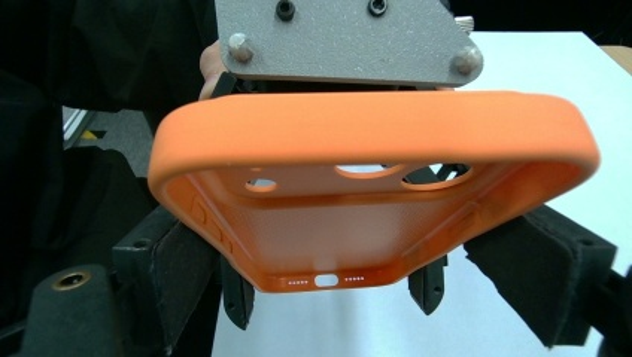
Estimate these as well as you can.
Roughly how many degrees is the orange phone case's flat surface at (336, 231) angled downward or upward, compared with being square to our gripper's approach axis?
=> 44° down
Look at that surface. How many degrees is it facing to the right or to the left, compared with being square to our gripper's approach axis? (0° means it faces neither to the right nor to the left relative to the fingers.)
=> 4° right
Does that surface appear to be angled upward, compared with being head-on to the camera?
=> nope
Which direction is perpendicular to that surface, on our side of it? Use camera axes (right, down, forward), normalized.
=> (0.05, 0.89, -0.46)
